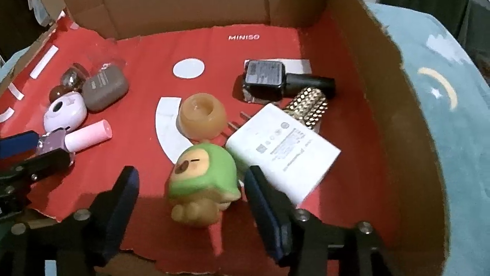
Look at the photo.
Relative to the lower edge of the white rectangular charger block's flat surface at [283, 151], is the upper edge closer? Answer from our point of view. no
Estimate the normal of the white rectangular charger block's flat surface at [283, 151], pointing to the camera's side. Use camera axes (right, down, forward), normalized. x=-0.04, y=-0.54, z=-0.84
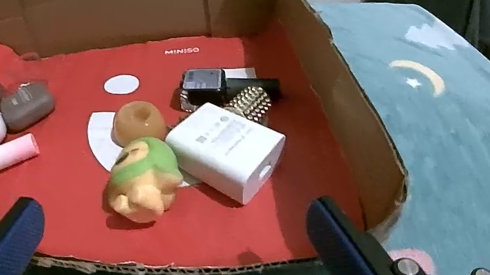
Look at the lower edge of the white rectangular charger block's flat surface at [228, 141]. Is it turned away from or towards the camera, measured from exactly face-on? towards the camera
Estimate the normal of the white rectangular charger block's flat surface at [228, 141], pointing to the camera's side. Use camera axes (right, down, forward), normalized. x=0.01, y=-0.72, z=-0.70
